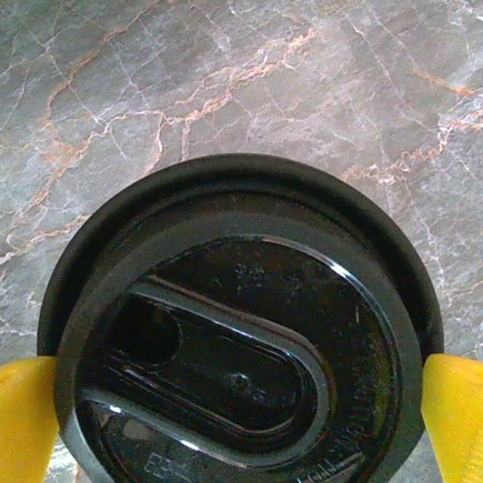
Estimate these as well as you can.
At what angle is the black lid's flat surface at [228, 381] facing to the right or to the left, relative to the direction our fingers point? Right by 2°
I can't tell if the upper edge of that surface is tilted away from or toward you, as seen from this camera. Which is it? Toward
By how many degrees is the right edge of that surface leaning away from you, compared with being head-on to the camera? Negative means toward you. 1
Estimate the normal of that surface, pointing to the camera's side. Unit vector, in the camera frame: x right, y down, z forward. [0.04, 0.21, -0.98]
